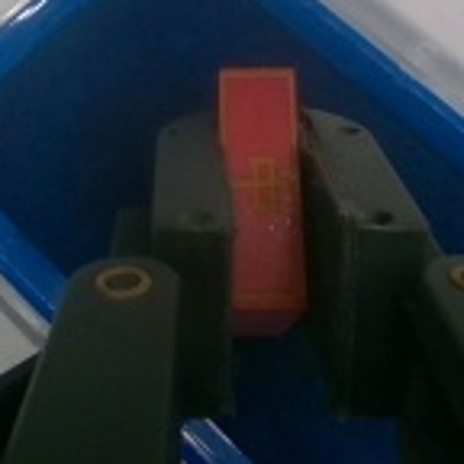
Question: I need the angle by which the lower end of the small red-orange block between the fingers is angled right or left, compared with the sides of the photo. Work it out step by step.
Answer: Ends: lower (275, 333); upper (254, 67)
Result: Right by 4 deg.

